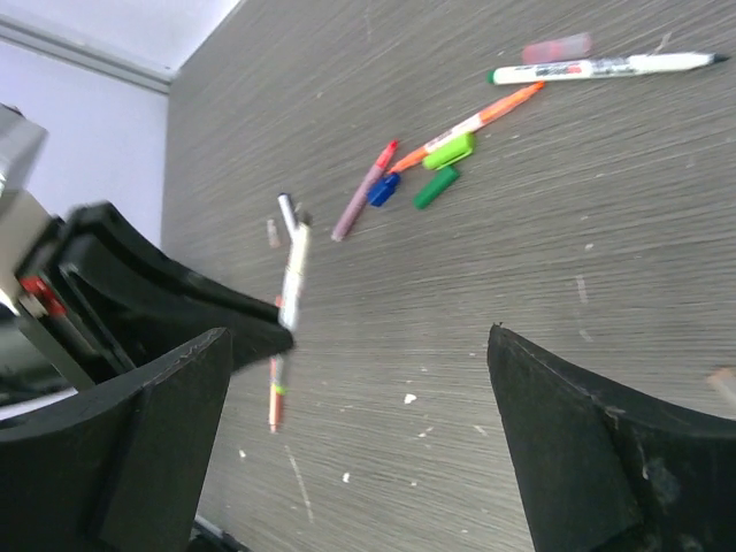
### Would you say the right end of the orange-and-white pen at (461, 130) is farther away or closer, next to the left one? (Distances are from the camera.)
Closer

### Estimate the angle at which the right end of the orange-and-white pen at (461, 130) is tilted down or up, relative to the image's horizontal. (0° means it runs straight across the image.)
30° up

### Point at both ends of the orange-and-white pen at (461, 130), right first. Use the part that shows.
(543, 83) and (388, 172)

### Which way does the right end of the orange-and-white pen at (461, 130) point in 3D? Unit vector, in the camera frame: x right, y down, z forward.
(0.69, -0.26, -0.68)

